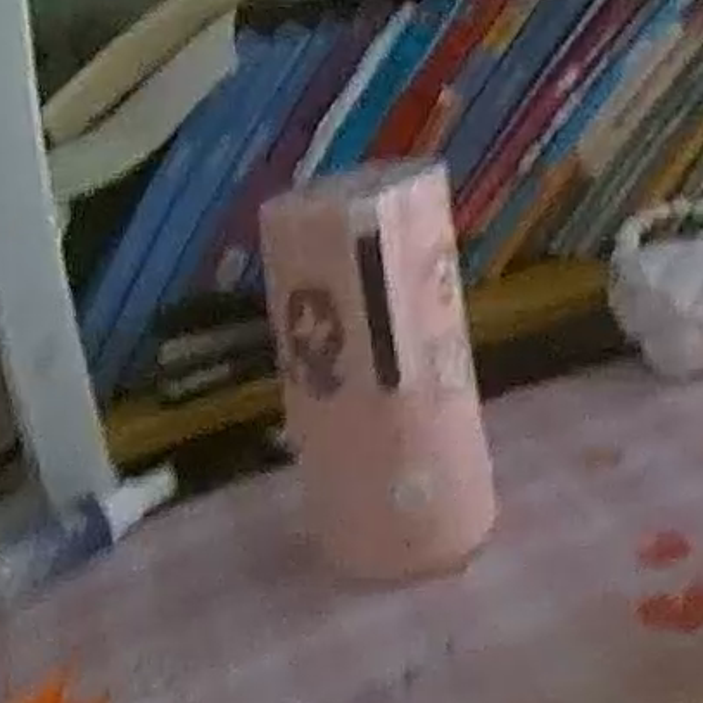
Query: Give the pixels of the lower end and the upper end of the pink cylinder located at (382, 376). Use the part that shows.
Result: (419, 581) and (358, 169)
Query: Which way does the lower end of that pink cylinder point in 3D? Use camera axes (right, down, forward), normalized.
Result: [0.19, 0.95, 0.25]
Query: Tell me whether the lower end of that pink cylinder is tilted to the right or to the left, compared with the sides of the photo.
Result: right
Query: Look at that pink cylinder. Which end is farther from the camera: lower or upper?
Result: lower
